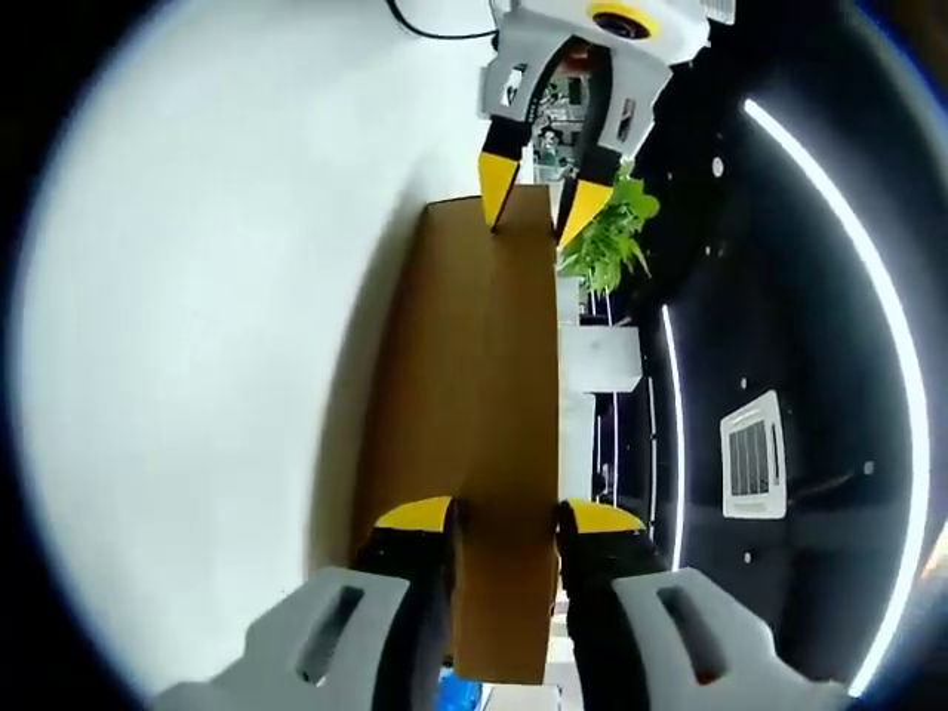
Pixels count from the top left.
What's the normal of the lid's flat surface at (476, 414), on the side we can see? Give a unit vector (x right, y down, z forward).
[-0.25, -0.44, -0.86]
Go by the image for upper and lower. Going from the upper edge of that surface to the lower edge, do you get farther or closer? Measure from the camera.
closer
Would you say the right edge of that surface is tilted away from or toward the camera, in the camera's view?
toward
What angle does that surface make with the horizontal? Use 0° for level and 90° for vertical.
89°
